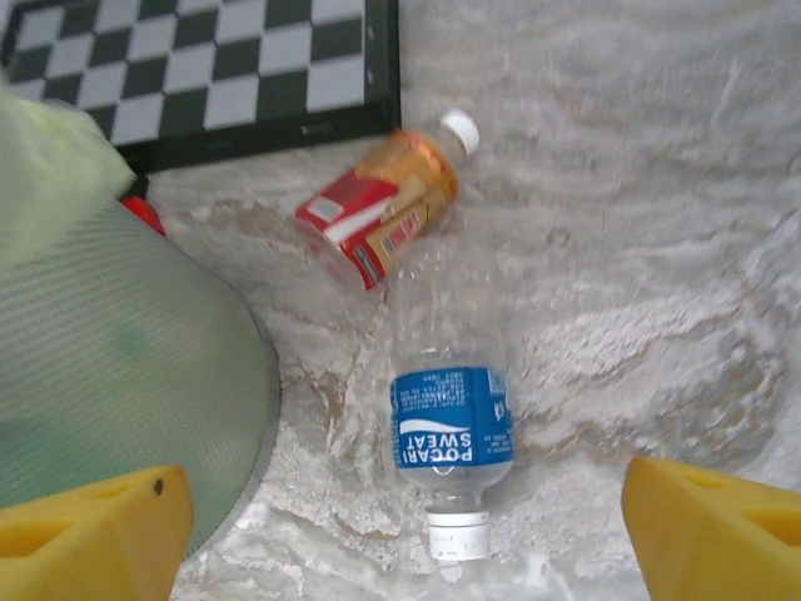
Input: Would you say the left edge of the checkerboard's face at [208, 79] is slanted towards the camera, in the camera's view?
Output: No.
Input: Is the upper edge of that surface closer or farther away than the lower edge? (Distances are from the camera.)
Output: Farther away.
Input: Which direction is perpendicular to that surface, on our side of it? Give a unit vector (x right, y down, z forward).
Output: [-0.21, -0.30, -0.93]
